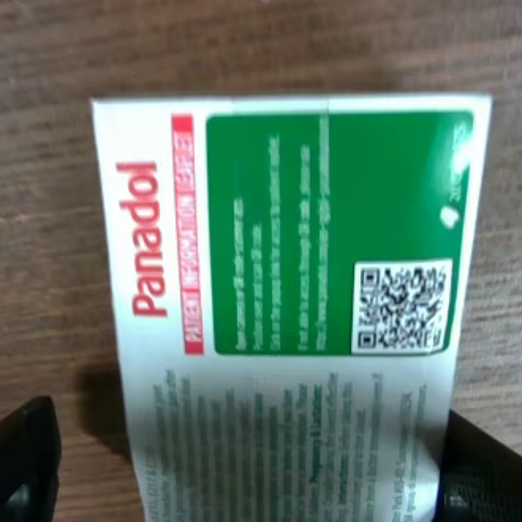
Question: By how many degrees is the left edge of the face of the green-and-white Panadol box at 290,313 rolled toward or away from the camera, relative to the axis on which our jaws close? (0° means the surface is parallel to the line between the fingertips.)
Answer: away by 2 degrees

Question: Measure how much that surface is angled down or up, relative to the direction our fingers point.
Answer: up by 5 degrees

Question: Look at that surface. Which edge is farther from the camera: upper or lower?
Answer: lower

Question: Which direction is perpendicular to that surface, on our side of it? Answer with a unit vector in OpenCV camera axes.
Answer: x=-0.01, y=0.39, z=-0.92

